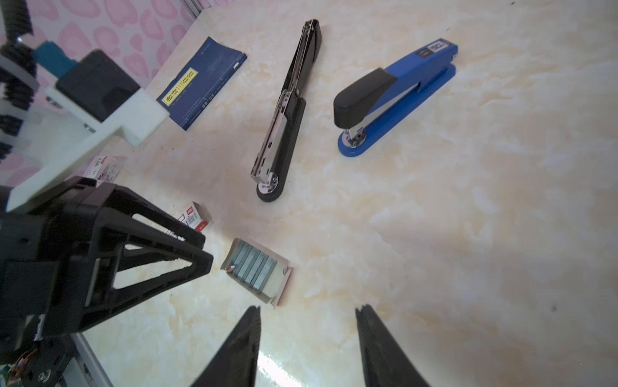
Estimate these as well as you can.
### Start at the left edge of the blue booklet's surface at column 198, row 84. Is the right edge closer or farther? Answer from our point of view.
Closer.

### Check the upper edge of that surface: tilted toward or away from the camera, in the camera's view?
Away from the camera.

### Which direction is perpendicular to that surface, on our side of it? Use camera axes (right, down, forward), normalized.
(-0.29, -0.37, -0.88)

